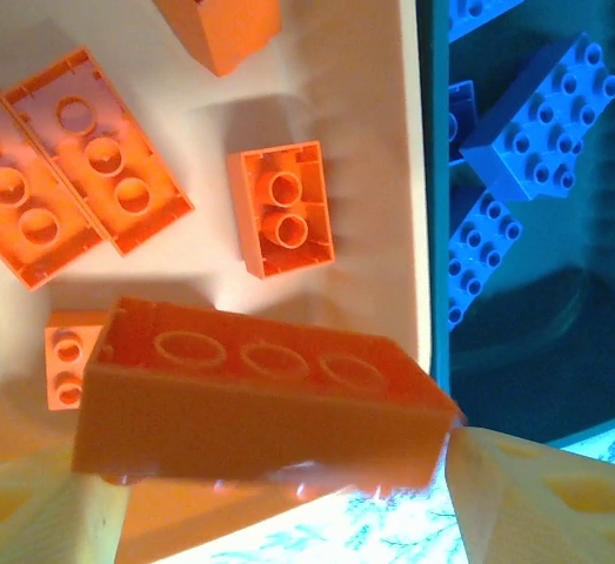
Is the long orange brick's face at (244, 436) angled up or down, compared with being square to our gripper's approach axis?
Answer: Up.
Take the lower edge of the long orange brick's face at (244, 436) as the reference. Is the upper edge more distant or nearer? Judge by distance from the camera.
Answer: Nearer.
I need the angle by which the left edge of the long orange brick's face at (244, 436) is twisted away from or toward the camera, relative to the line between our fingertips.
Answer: 9 degrees toward the camera.
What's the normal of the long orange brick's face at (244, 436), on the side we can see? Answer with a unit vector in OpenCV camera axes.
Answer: [0.21, 0.29, -0.94]
